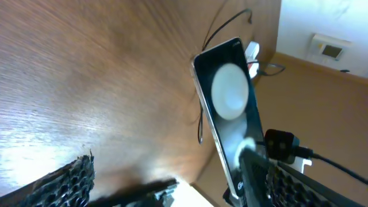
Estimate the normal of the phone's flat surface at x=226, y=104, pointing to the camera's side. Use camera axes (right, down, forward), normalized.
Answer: [0.56, 0.08, -0.82]
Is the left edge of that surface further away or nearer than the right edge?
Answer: nearer
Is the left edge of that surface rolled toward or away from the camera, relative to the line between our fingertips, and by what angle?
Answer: 34° toward
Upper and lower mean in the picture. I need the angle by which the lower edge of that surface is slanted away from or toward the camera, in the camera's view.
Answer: 7° away
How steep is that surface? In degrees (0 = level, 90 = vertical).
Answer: 33°
